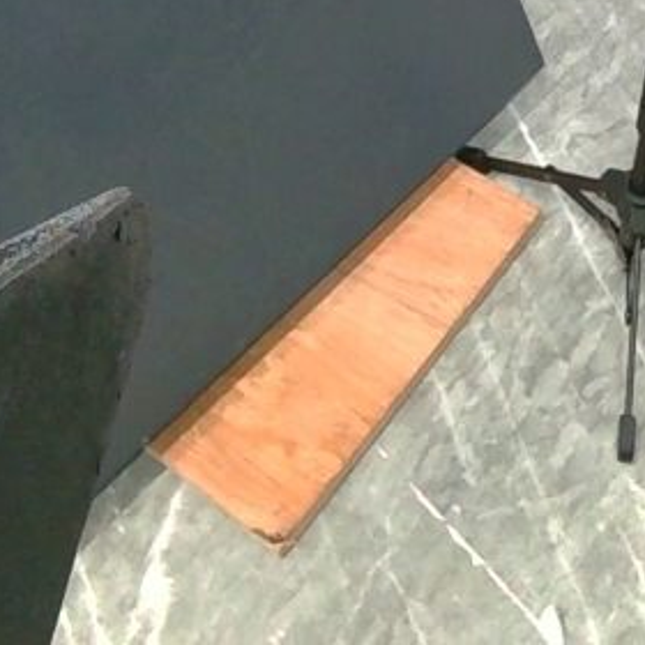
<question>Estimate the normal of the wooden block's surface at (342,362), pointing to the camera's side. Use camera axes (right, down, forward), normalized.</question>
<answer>[-0.11, -0.45, -0.89]</answer>
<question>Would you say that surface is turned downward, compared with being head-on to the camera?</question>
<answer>no</answer>
